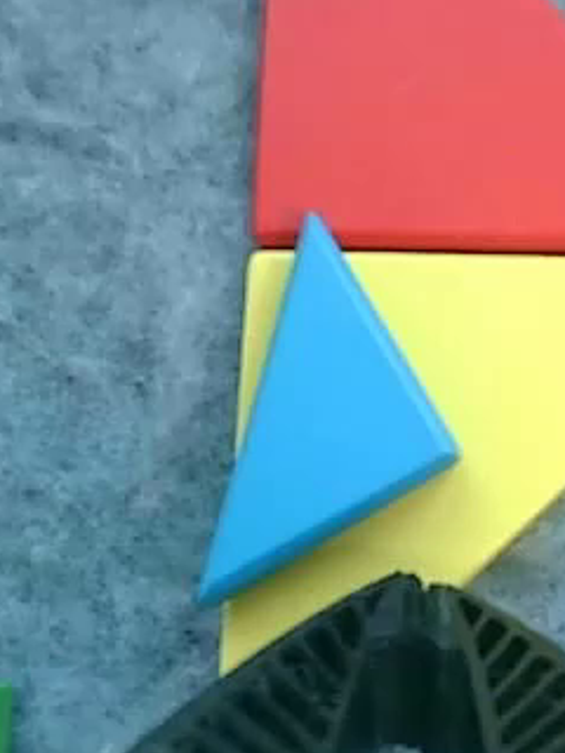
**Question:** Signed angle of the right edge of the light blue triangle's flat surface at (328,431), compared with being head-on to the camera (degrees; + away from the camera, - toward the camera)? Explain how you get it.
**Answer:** Normal (right, down, forward): (-0.30, -0.21, -0.93)
Result: -16

